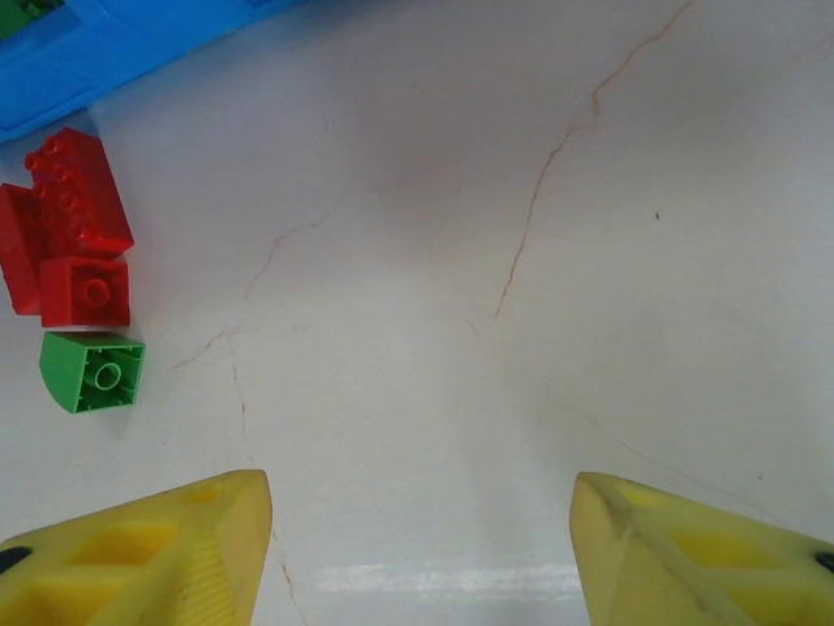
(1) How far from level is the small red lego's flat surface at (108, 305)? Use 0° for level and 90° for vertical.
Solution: 89°
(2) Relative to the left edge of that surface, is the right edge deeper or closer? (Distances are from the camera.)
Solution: deeper
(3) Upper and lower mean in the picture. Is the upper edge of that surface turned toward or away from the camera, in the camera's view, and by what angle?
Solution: 12° away
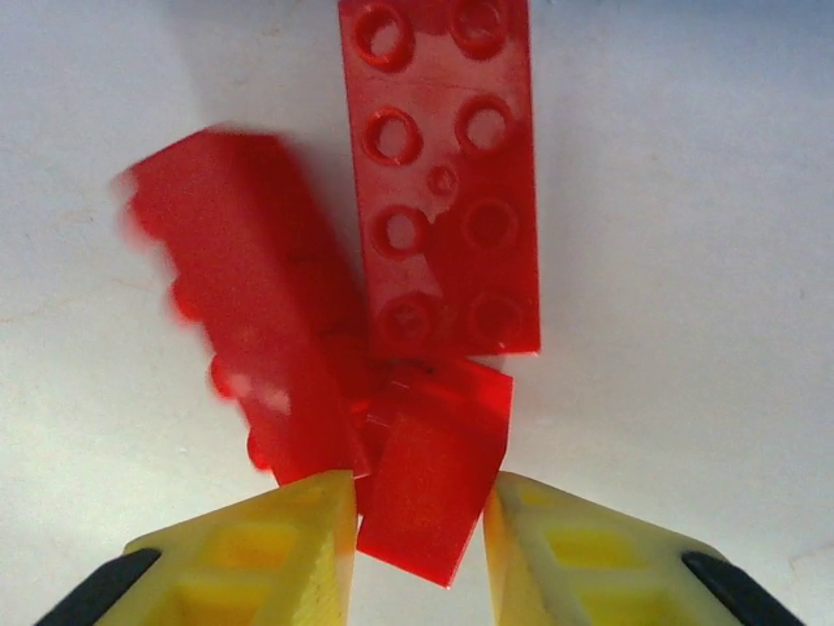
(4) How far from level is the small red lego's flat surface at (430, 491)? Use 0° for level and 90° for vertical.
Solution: 4°
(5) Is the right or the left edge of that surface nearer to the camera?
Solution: right
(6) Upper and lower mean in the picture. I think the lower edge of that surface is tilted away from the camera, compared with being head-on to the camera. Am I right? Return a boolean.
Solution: true
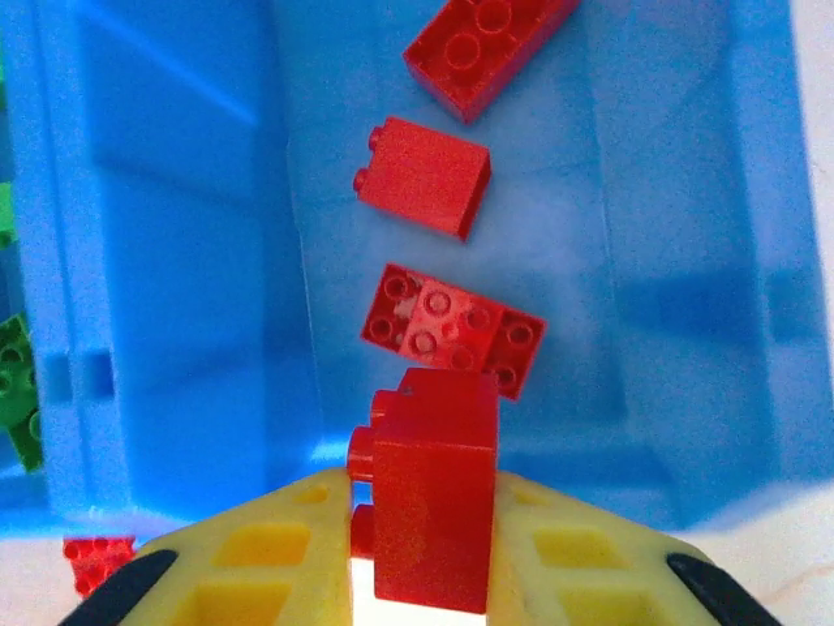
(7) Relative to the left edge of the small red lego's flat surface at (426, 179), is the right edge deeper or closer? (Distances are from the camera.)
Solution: closer
